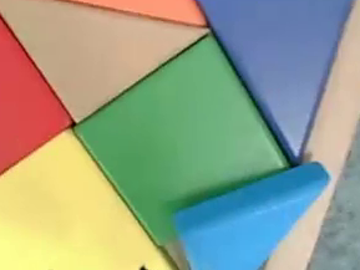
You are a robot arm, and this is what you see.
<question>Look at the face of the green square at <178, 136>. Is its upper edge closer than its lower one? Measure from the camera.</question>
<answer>Yes</answer>
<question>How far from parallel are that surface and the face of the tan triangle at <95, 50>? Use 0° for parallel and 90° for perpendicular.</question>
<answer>3 degrees</answer>
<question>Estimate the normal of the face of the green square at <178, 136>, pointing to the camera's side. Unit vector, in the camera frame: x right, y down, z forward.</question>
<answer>x=0.10, y=0.34, z=-0.94</answer>
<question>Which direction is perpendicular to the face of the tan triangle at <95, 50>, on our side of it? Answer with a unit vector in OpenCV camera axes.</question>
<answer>x=0.09, y=0.30, z=-0.95</answer>
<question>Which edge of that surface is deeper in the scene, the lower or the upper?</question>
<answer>Lower</answer>
